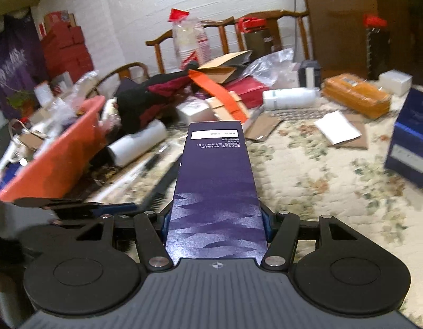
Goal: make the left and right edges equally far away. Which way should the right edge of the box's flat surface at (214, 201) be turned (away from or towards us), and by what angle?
Turn it away from us by 2°.
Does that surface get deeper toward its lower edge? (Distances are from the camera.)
No.
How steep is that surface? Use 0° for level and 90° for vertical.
14°.
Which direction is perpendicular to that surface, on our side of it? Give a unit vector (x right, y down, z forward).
x=-0.03, y=-0.79, z=-0.61
